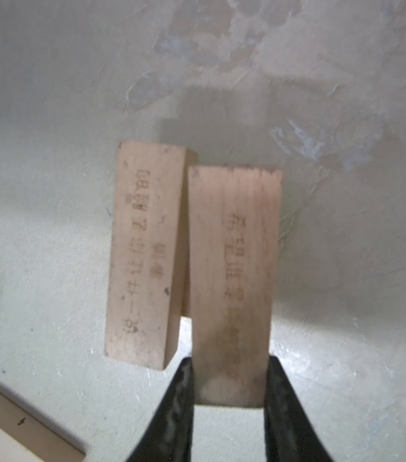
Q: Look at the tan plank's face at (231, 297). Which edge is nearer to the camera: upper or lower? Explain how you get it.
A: Normal (right, down, forward): [-0.17, 0.13, -0.98]
Result: Upper
